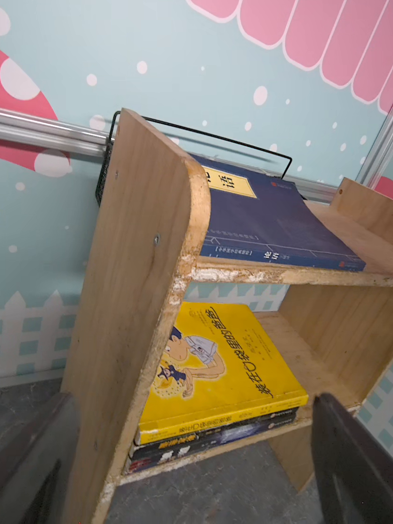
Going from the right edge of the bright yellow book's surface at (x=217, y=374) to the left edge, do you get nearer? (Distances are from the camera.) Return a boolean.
true
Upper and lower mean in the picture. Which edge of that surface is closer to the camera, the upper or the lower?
lower
